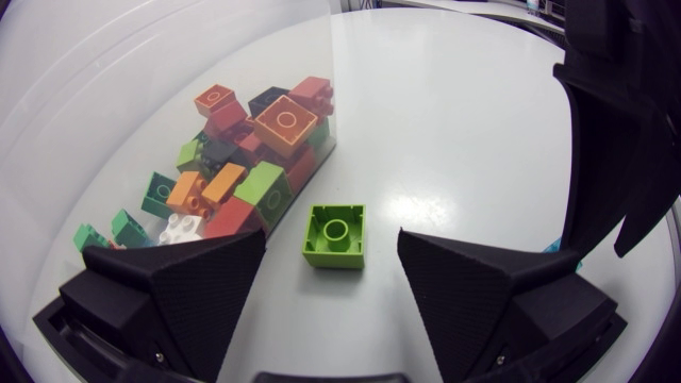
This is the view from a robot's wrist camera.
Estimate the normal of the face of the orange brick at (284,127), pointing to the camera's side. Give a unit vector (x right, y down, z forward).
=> x=0.89, y=0.31, z=-0.32
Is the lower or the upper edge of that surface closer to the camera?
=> the upper edge
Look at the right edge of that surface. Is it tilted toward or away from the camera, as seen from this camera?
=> away from the camera
